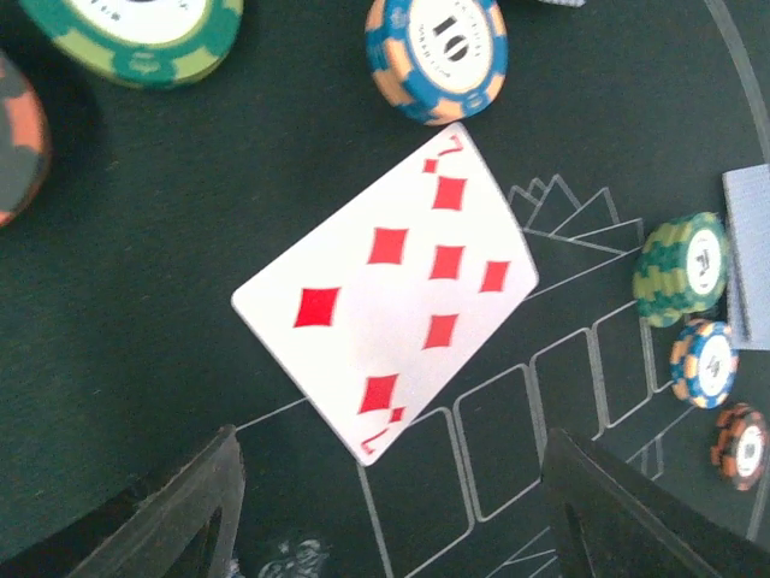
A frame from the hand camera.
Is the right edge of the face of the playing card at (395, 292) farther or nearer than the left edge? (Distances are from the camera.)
farther
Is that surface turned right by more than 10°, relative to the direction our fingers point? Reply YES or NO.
YES
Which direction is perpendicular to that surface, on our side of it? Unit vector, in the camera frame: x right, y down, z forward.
[0.52, 0.06, -0.85]
